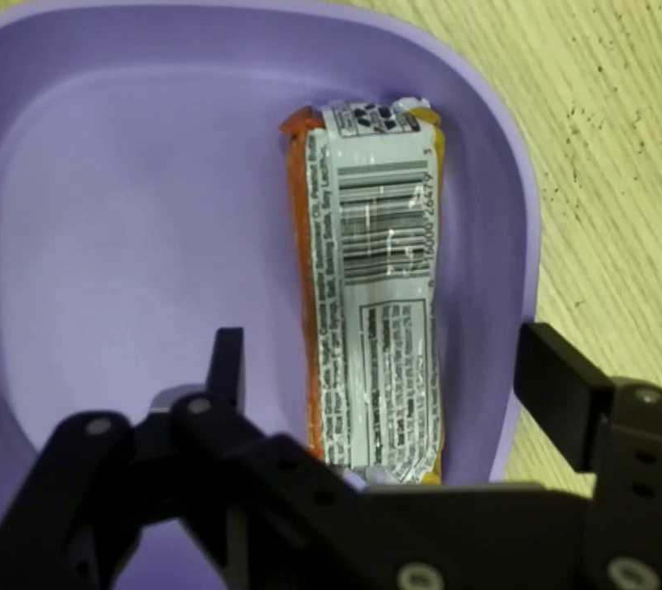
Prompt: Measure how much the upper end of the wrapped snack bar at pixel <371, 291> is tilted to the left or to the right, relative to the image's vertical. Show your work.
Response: Ends: upper <368, 100>; lower <374, 482>
Result: left by 1 degree

